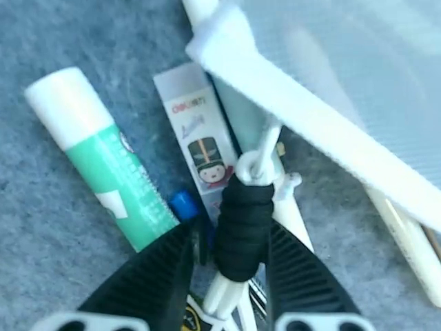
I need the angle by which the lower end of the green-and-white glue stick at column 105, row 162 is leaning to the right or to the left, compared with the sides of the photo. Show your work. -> Ends: lower column 159, row 237; upper column 43, row 77
Result: 36 degrees right
